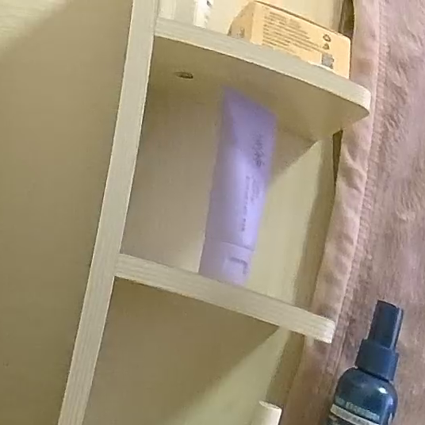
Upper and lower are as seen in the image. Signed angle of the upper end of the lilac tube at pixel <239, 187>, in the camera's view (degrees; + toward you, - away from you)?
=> -14
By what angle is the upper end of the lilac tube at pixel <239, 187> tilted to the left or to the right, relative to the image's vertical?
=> right by 9 degrees
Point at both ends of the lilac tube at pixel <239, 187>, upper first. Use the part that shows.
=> <252, 93> and <221, 281>
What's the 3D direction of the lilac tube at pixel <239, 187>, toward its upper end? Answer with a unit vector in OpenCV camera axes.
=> (0.22, -0.96, 0.19)
